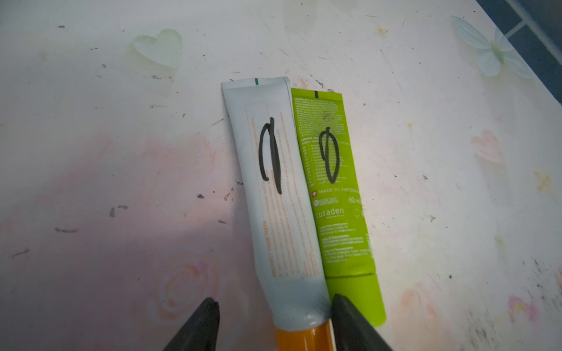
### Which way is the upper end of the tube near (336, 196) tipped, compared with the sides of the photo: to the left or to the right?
Left

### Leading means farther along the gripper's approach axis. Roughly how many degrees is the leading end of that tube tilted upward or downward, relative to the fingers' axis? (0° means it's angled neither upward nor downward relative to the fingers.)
40° up

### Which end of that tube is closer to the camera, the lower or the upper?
Lower

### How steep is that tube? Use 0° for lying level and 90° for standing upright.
8°

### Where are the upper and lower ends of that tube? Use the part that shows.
(312, 81) and (362, 326)

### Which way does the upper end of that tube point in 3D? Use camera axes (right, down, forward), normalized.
x=-0.09, y=-0.89, z=0.44

